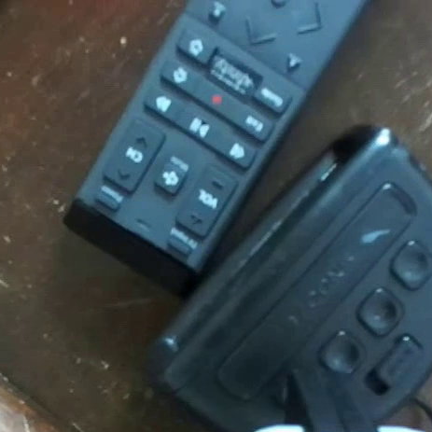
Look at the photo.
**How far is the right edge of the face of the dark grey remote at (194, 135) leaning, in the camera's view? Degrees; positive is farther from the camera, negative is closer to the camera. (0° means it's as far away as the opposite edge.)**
1

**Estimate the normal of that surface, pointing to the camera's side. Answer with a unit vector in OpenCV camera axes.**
(0.04, -0.05, -1.00)

